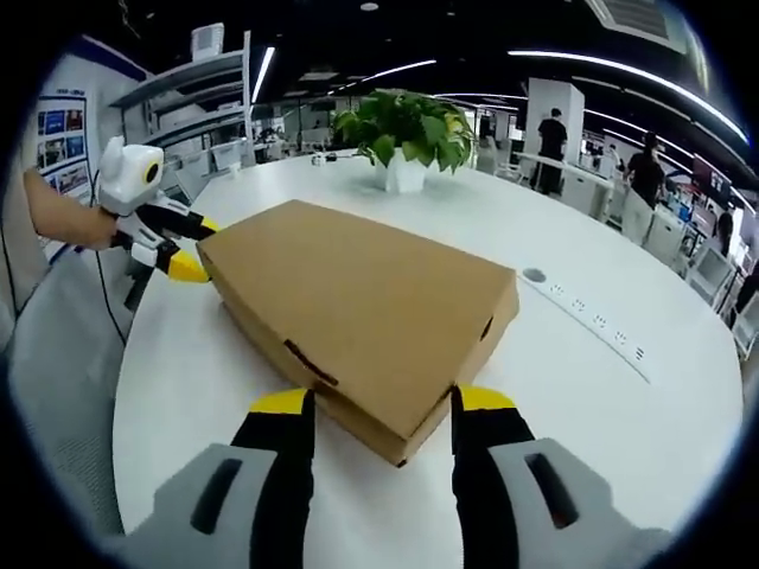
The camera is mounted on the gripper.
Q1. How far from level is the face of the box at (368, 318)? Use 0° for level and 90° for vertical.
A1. 2°

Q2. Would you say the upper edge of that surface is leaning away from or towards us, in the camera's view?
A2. Away

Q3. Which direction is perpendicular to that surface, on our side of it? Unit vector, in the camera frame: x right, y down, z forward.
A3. [-0.03, -0.79, -0.62]

